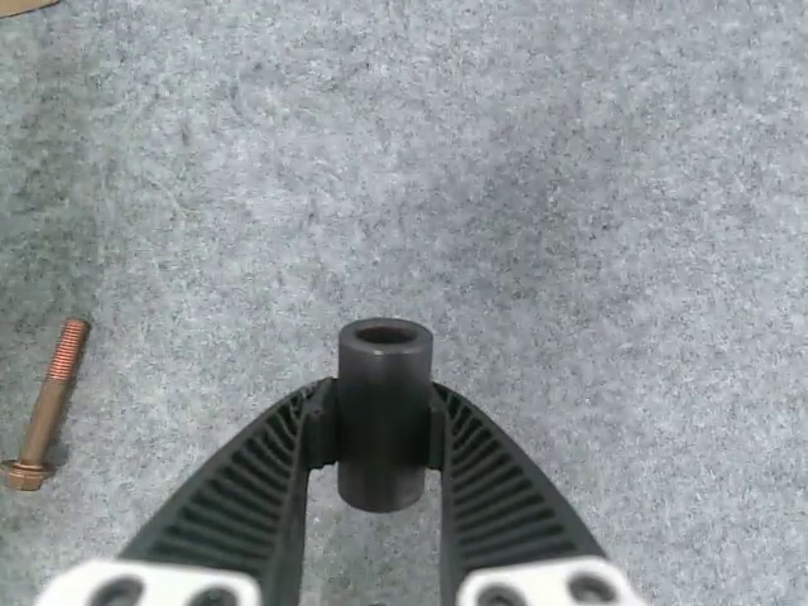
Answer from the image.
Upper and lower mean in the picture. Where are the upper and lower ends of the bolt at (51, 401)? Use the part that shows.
(80, 319) and (20, 490)
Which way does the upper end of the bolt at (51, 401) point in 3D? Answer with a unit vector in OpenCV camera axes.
x=0.25, y=-0.95, z=0.18
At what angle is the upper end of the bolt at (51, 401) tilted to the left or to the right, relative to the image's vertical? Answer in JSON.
{"direction": "right", "degrees": 19}
